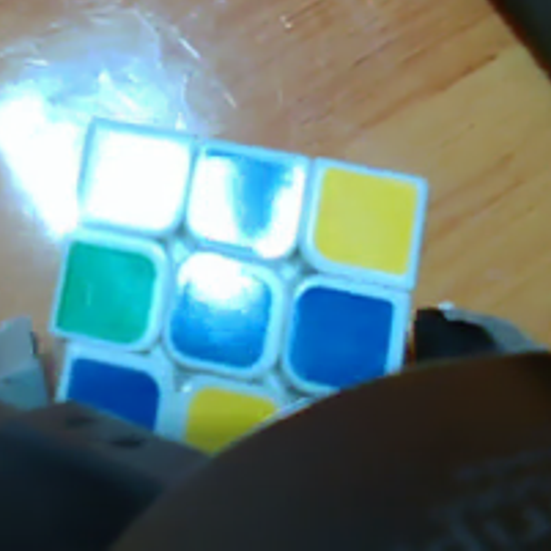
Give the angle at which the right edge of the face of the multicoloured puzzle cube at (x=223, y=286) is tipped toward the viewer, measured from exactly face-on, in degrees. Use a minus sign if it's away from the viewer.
-3

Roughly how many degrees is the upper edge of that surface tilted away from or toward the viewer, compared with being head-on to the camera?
1° away from the viewer

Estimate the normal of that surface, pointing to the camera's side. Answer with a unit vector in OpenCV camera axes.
(0.09, -0.03, -1.00)

